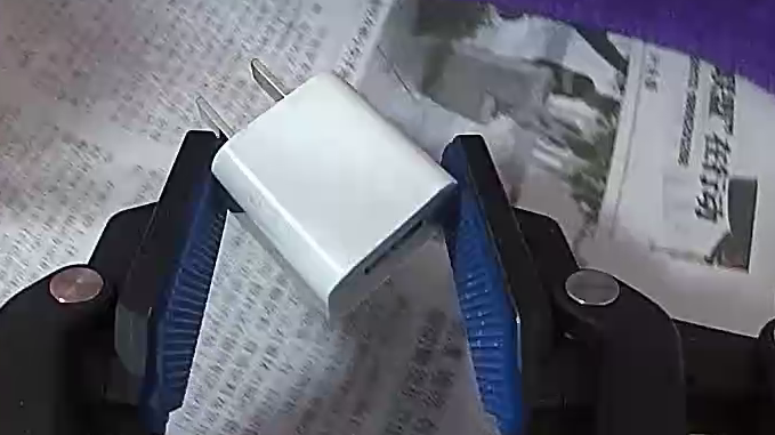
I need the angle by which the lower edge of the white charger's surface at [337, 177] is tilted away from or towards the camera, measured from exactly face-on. 23° towards the camera
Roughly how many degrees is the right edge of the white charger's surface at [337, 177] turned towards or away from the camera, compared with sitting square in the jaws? 3° towards the camera
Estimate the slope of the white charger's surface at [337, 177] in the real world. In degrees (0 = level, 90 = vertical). 2°
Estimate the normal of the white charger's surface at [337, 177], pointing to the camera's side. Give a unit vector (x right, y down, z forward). [0.01, -0.33, -0.94]
